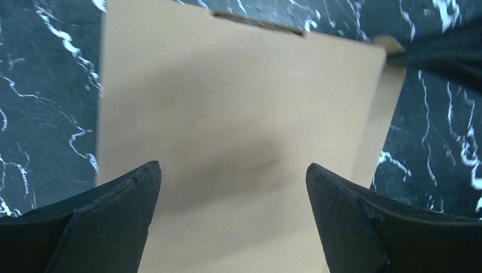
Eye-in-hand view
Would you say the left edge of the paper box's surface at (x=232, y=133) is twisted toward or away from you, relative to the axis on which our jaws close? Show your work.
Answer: Normal (right, down, forward): [0.16, 0.25, -0.96]
Line between the fingertips: [1.00, 0.00, 0.02]
Result: toward
